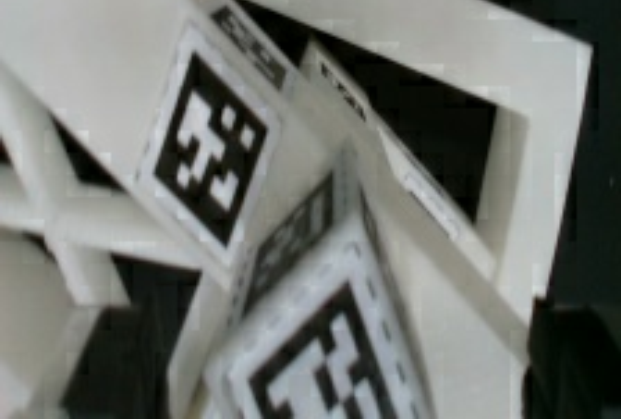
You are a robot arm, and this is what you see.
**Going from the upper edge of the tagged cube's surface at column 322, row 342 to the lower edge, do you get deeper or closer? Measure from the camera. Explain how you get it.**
Normal (right, down, forward): x=-0.08, y=0.28, z=-0.96
Result: deeper

